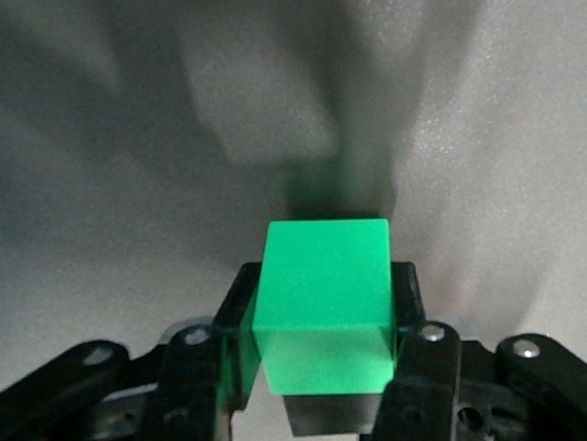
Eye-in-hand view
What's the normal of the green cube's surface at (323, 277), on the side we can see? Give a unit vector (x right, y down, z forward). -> (-0.08, -0.69, -0.72)
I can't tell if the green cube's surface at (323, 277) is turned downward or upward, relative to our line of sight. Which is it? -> up
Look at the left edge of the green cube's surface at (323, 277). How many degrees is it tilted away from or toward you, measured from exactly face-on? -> away by 3 deg
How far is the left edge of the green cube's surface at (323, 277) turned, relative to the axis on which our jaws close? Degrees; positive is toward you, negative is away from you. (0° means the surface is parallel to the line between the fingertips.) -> 1
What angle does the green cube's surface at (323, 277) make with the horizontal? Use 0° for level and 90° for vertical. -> 88 deg
